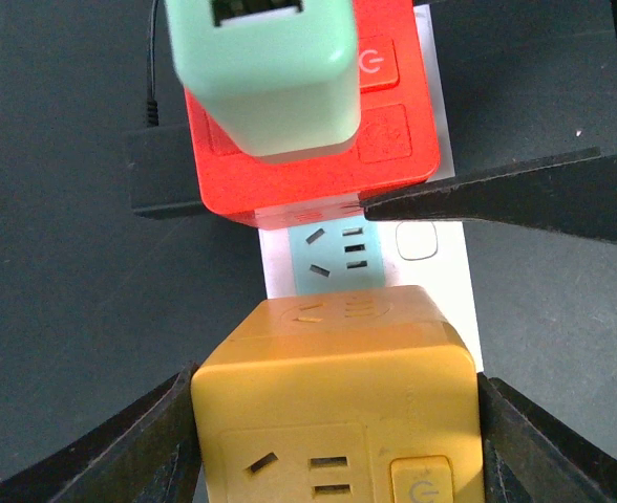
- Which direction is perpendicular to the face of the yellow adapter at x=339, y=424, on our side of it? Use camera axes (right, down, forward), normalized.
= [-0.09, -0.05, -0.99]
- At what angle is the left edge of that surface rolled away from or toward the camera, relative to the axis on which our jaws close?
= 1 deg away from the camera
